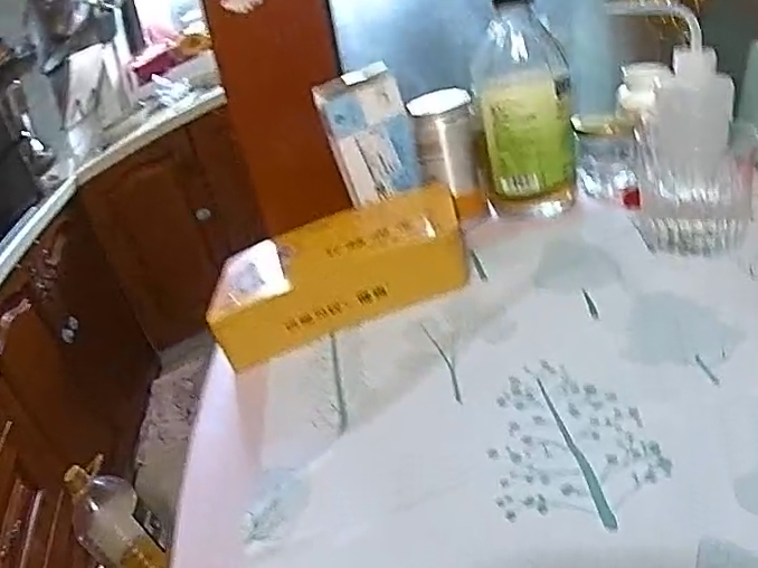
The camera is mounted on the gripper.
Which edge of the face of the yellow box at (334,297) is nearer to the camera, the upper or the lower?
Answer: Upper
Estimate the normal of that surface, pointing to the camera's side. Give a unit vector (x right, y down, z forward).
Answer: x=-0.02, y=0.30, z=-0.95
